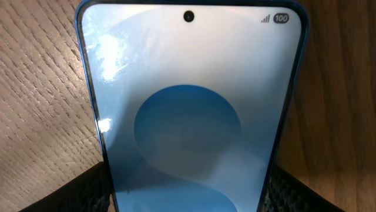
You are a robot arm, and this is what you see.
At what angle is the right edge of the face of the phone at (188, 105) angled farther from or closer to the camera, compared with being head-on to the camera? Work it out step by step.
Normal (right, down, forward): (-0.03, 0.38, -0.92)
Result: 2° closer
